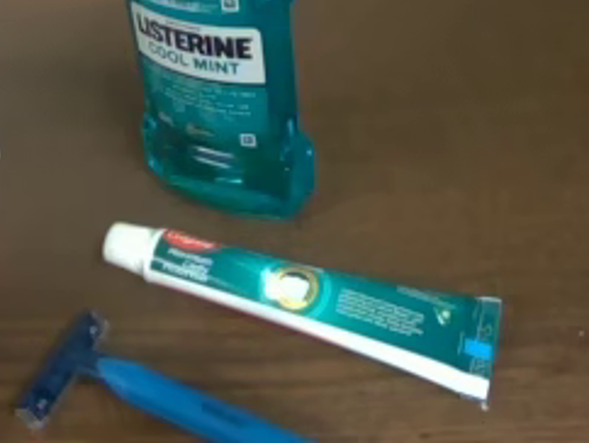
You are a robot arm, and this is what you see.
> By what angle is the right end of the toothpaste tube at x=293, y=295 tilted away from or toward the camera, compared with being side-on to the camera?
13° toward
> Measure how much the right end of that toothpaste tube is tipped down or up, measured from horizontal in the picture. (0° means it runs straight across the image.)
17° down
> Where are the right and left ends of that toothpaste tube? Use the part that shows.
x=495, y=355 and x=105, y=238
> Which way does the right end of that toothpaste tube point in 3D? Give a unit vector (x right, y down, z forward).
x=0.94, y=0.24, z=-0.24
